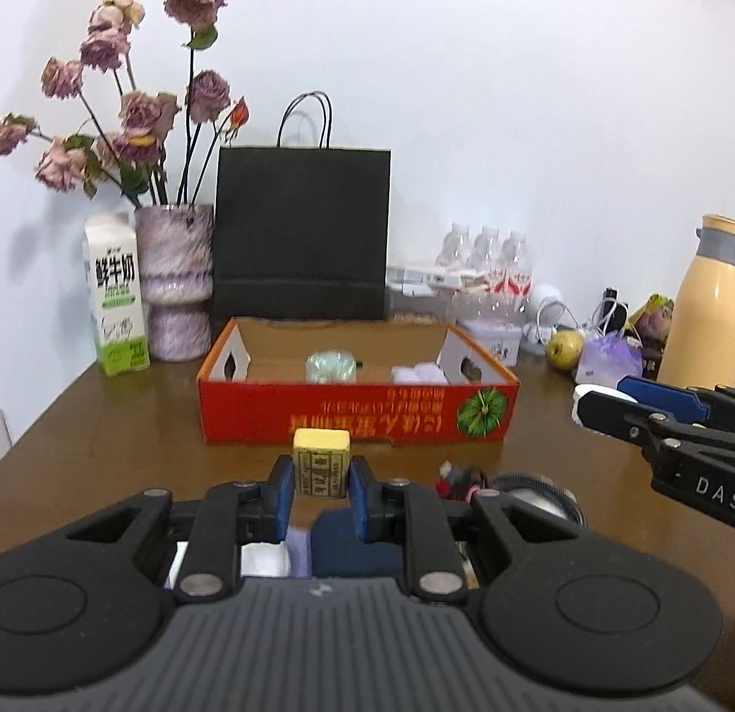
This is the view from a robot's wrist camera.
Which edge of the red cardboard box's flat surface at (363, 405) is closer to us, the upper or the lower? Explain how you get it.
Normal (right, down, forward): (0.15, 0.39, -0.91)
Result: Upper
